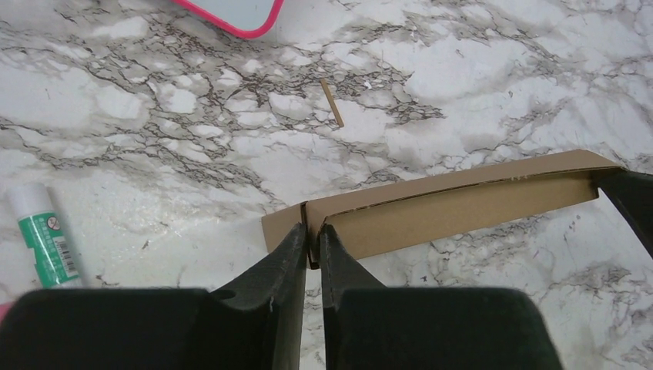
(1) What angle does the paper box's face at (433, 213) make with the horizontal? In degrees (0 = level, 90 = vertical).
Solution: 7 degrees
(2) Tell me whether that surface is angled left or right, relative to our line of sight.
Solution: Right
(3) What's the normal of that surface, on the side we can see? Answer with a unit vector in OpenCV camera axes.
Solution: (0.30, -0.04, -0.95)
